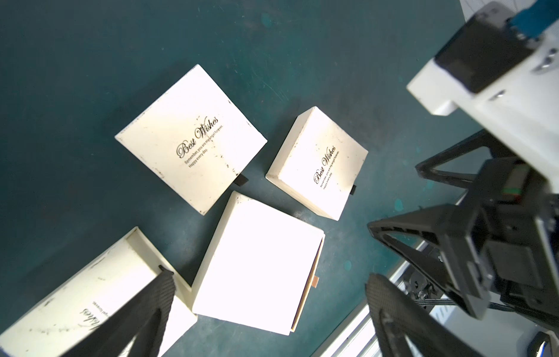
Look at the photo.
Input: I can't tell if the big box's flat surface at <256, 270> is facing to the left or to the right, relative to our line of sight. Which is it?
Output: right
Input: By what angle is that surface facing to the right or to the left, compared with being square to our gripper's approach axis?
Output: 22 degrees right
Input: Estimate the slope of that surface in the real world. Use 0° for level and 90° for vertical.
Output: 2 degrees
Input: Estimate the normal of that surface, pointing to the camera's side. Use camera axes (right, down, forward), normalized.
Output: x=0.37, y=-0.02, z=-0.93
